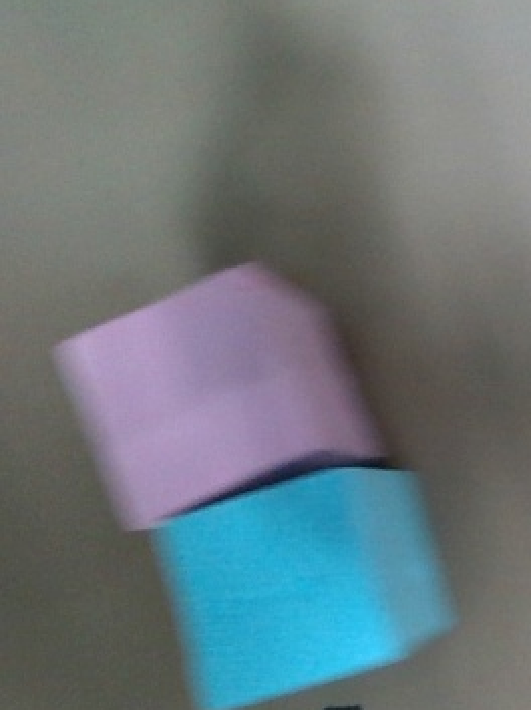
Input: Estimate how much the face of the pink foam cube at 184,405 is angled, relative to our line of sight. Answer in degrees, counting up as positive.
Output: 6
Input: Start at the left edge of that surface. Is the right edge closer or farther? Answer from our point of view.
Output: Closer
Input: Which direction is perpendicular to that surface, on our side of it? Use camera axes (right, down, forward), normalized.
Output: (-0.48, -0.14, -0.86)
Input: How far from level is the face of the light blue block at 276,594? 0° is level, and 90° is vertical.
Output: 2°
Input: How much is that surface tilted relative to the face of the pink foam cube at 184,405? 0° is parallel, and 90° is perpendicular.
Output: 1°
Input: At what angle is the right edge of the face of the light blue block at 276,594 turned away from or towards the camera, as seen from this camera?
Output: Towards the camera by 29°
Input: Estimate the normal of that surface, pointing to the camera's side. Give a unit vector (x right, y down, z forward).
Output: (-0.50, -0.14, -0.85)
